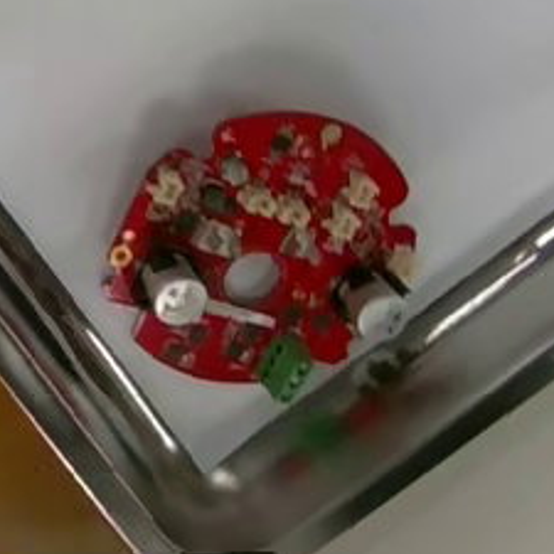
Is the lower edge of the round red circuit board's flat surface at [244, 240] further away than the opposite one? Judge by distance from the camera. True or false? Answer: True.
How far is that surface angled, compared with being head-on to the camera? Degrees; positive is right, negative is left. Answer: 22
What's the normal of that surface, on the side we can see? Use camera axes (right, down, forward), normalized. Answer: x=0.35, y=0.50, z=-0.79
